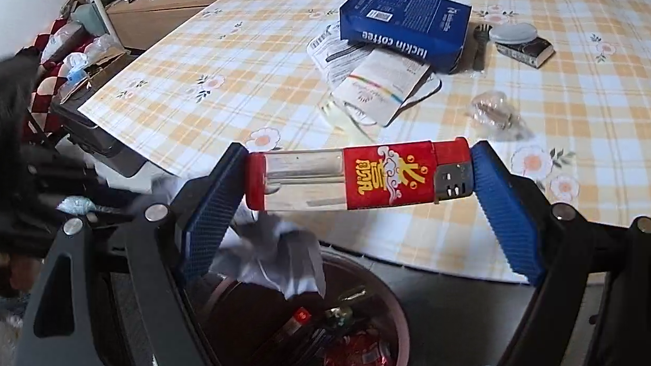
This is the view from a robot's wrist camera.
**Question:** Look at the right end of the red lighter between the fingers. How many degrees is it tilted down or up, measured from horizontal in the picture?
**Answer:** 3° up.

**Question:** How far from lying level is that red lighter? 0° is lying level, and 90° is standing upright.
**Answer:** 7°.

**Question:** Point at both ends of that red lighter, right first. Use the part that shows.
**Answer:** [472, 167] and [245, 180]

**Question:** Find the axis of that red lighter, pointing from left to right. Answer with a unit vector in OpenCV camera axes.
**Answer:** x=0.99, y=-0.04, z=-0.12

